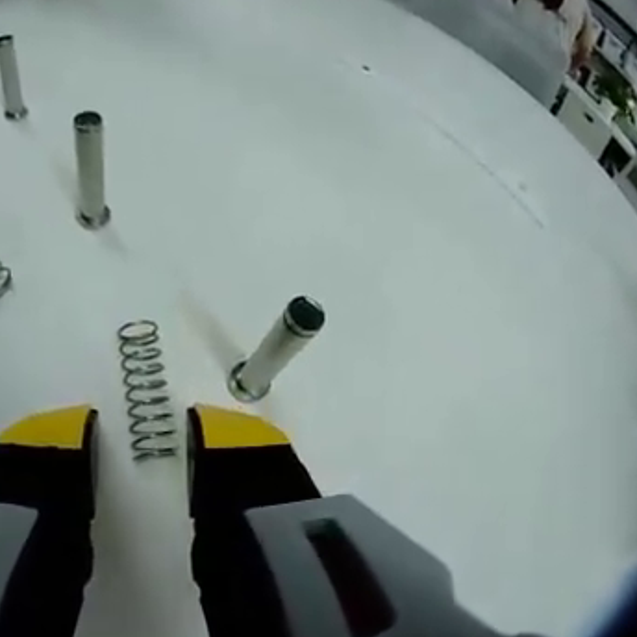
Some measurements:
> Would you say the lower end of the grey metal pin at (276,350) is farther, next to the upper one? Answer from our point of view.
yes
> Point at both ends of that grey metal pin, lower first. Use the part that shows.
(234,397) and (317,302)
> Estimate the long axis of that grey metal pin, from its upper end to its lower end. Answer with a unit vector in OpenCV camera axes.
[-0.42, 0.47, 0.77]
